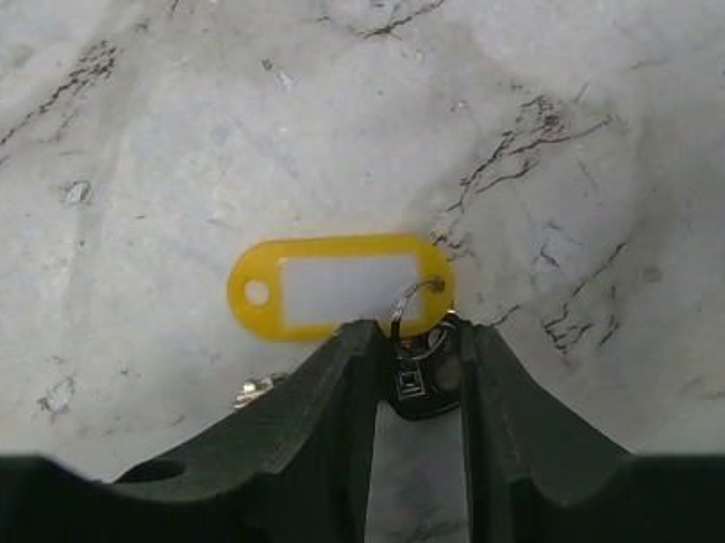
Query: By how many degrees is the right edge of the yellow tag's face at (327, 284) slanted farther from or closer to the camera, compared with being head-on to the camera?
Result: 6 degrees closer
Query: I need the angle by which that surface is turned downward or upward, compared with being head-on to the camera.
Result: 6 degrees down
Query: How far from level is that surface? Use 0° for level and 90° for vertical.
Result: 2 degrees
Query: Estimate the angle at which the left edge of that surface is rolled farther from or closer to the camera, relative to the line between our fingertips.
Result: 4 degrees closer
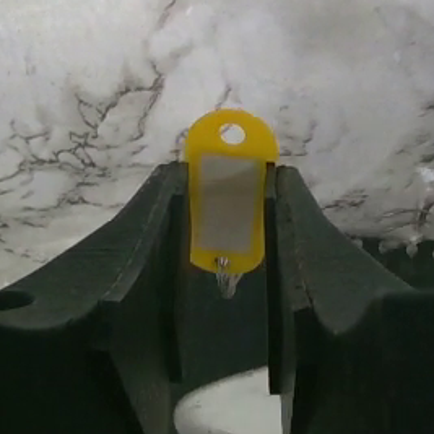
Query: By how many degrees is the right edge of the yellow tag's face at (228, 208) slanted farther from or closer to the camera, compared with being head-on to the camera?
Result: 3 degrees closer
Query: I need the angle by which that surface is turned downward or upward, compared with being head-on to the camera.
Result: 36 degrees down
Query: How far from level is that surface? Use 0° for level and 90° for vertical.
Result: 20 degrees
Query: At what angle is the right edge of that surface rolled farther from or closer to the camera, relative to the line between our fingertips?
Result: 0 degrees
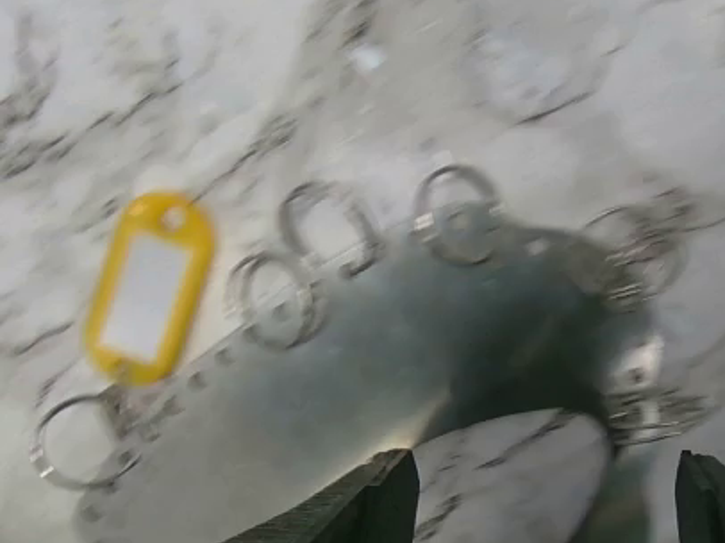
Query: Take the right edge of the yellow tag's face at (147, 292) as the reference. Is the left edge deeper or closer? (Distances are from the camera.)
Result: deeper
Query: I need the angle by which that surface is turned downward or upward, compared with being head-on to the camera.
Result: 9 degrees down
